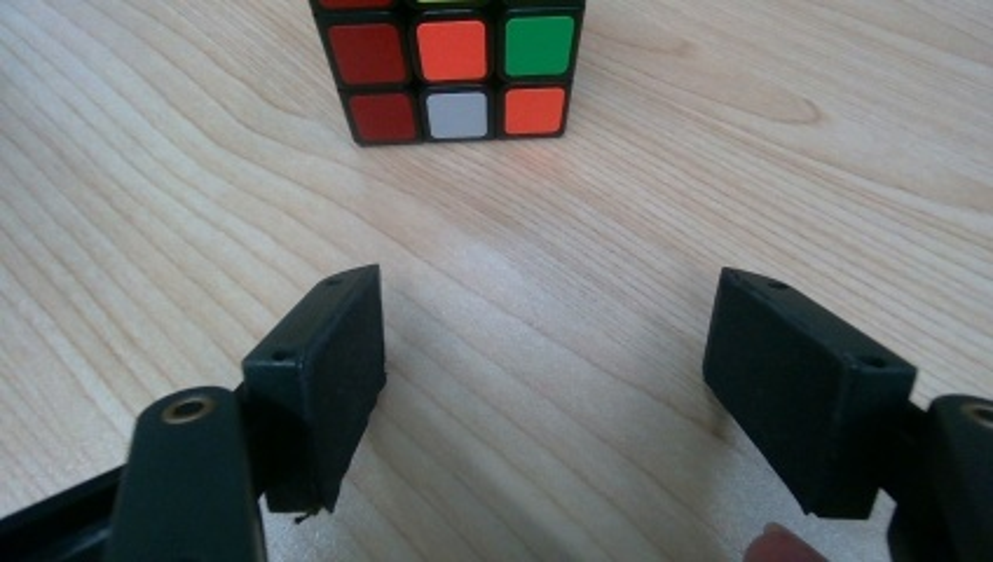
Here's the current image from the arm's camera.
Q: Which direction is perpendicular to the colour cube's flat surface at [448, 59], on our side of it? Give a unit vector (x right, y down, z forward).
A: x=0.07, y=0.84, z=-0.54
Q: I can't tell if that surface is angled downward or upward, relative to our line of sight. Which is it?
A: Down
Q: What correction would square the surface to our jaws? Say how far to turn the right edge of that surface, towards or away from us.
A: Turn it 4° towards us
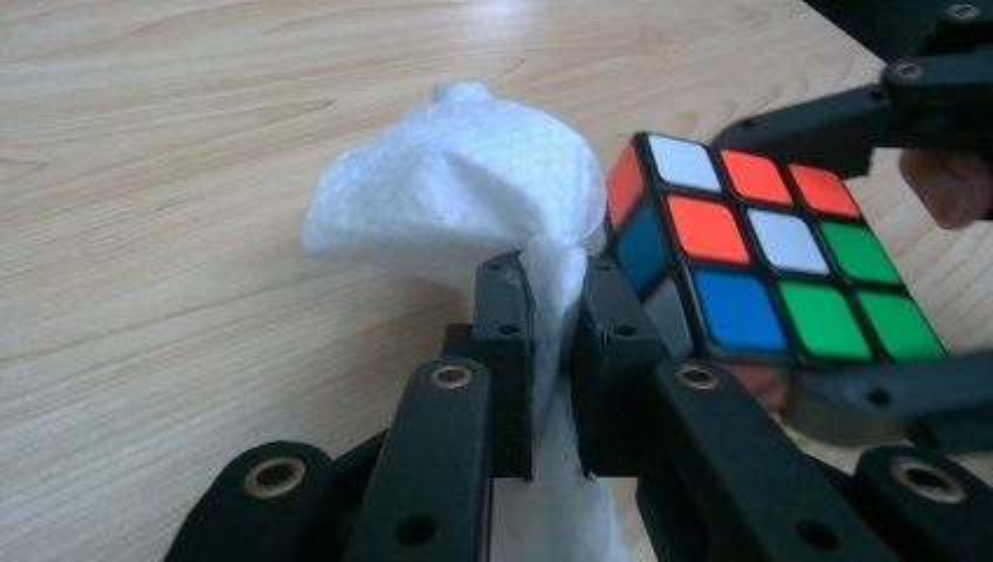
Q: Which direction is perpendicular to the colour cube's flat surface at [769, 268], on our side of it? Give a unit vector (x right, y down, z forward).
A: x=0.25, y=-0.56, z=-0.79
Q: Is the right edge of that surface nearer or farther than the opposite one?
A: Farther
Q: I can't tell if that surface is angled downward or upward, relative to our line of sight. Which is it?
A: Up
